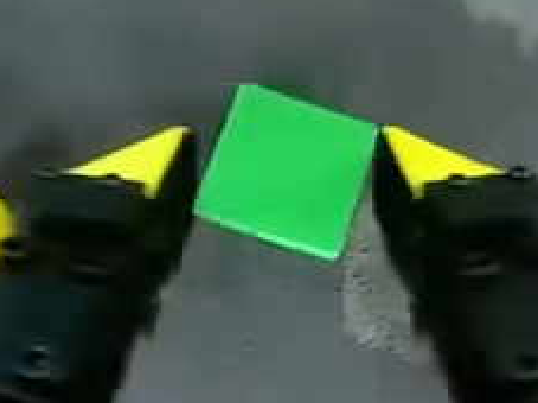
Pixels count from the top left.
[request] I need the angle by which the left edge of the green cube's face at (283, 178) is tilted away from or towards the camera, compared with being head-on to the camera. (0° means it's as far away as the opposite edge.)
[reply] 4 degrees towards the camera.
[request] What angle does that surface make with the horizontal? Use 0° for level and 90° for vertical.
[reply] 1 degree.
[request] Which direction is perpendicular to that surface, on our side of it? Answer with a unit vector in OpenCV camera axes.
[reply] x=0.04, y=-0.03, z=-1.00
